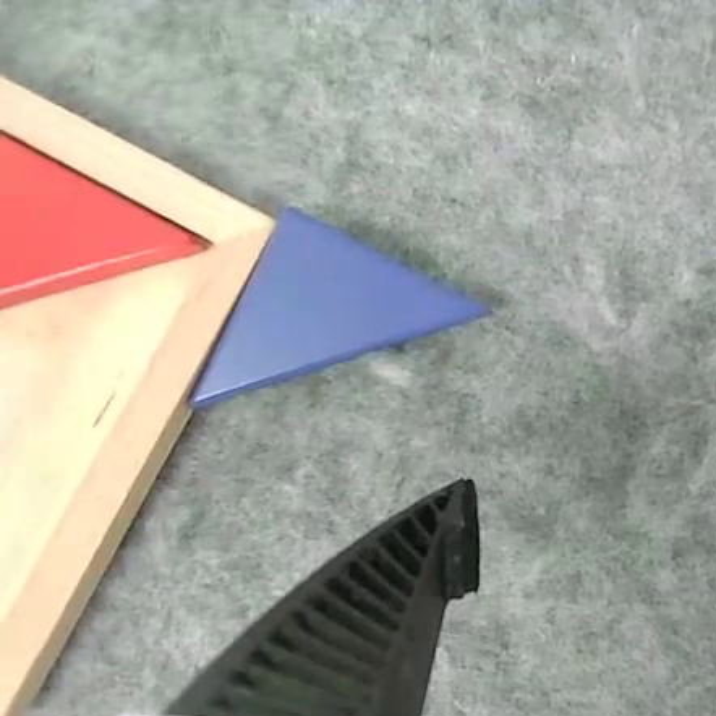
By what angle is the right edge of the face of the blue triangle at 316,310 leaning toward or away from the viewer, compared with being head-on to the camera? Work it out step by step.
Normal (right, down, forward): x=-0.16, y=-0.04, z=-0.99
Result: 12 degrees toward

